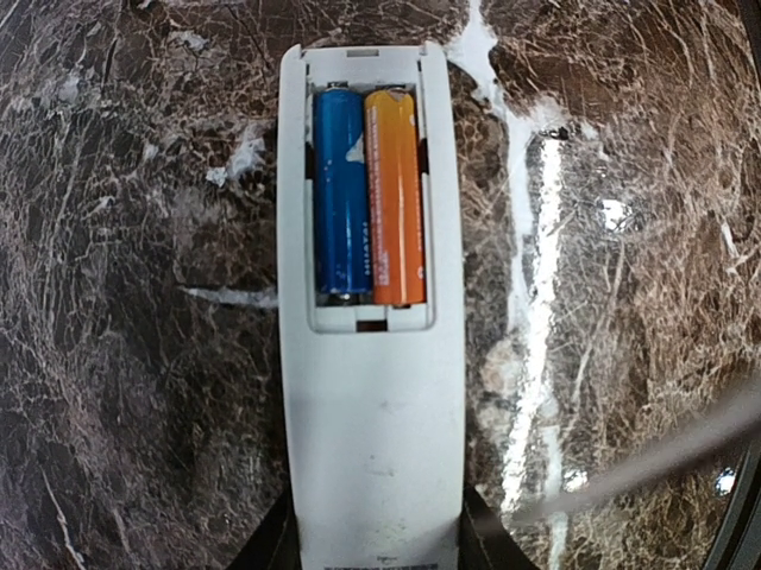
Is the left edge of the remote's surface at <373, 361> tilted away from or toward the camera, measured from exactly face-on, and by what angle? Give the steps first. Normal (right, down, forward): [0.02, -0.04, -1.00]
Result: 0°.
